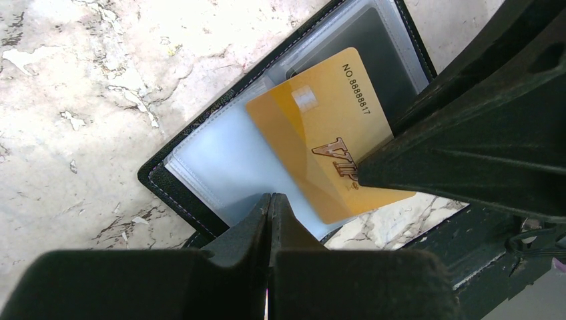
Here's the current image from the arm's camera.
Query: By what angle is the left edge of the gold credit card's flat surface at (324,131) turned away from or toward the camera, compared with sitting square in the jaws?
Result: Away from the camera by 11 degrees
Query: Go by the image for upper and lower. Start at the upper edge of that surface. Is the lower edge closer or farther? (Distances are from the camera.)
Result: Farther
